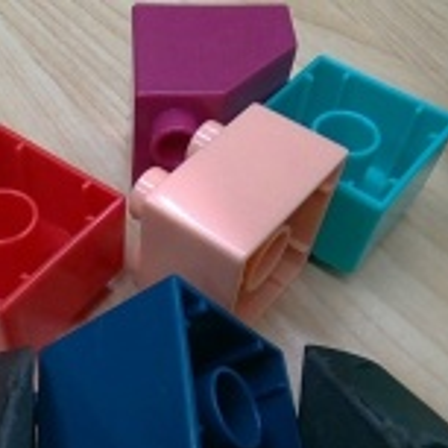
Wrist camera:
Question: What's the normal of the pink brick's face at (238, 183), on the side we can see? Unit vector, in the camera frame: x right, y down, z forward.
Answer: (0.14, -0.64, -0.75)

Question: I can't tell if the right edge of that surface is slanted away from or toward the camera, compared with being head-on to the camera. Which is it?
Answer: Away.

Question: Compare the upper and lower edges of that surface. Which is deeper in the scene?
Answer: Upper.

